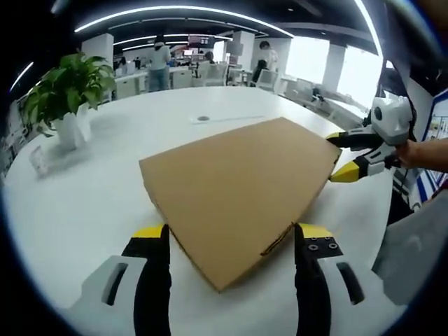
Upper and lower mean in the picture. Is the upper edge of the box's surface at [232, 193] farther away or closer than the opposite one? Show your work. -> Normal (right, down, forward): (0.09, -0.73, -0.67)
Result: farther away
